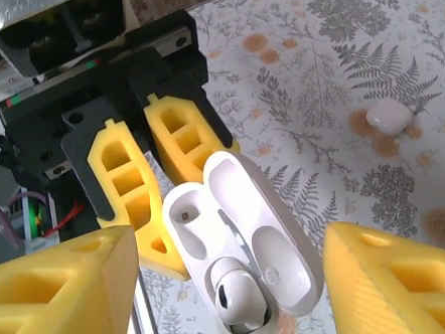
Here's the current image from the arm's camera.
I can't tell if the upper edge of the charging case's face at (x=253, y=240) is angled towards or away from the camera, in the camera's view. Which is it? towards
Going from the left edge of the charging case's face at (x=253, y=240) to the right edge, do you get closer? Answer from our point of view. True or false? true
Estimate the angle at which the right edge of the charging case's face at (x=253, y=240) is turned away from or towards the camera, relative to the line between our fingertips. 44° towards
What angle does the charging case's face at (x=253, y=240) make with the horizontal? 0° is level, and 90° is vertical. 45°
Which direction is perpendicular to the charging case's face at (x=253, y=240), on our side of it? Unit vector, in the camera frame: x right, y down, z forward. (-0.70, 0.13, -0.71)
